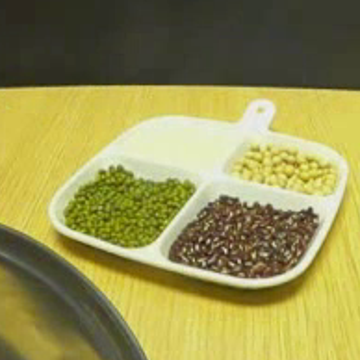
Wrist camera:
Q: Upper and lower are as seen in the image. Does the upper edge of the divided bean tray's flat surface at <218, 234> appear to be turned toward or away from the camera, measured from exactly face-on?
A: away from the camera
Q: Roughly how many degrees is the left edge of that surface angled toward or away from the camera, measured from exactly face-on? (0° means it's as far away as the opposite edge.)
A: 2 degrees away from the camera
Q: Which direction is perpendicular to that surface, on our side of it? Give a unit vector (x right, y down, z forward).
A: x=-0.06, y=-0.82, z=-0.58
